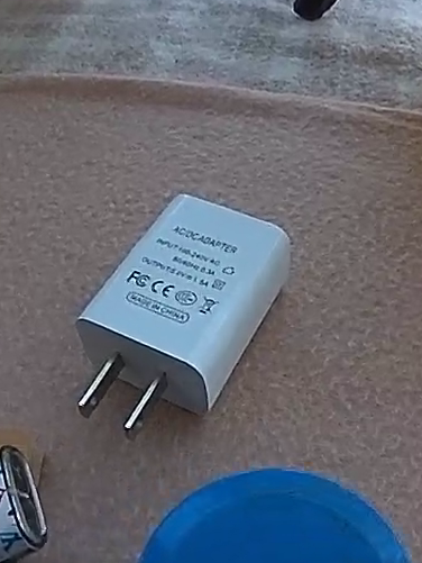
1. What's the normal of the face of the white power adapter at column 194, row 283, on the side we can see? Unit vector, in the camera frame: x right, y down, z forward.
[-0.03, -0.63, -0.78]
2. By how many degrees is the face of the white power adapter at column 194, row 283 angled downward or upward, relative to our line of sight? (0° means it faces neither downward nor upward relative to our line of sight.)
39 degrees upward.
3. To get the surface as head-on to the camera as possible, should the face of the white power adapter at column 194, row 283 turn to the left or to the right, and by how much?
Turn it 4 degrees to the right.
